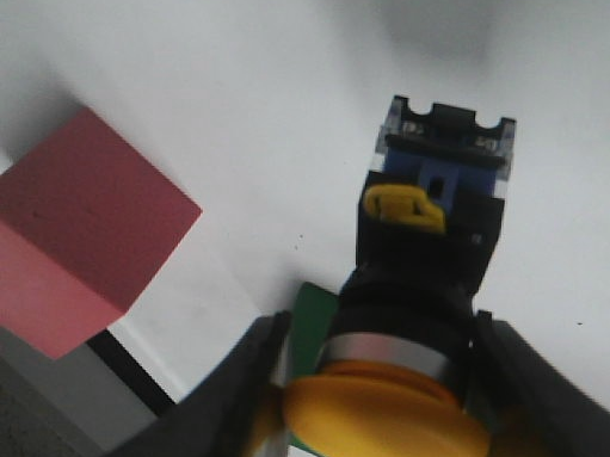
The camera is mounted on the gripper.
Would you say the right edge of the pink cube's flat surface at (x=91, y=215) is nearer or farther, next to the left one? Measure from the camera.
Farther.
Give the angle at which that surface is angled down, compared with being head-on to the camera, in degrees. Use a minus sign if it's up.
-23
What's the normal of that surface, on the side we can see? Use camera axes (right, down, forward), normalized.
x=0.66, y=-0.34, z=-0.68
